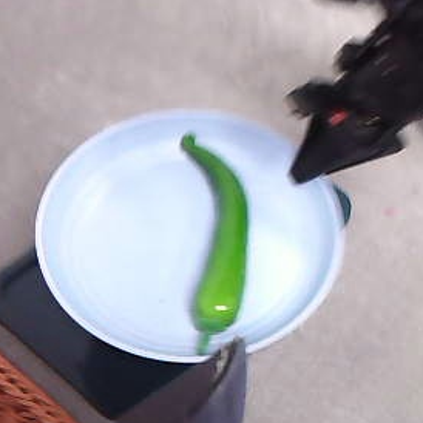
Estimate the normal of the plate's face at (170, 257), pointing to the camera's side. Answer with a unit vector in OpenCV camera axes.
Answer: [0.01, -0.55, -0.84]
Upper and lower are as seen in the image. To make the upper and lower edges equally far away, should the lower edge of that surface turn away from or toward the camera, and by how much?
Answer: turn it away from the camera by 30 degrees
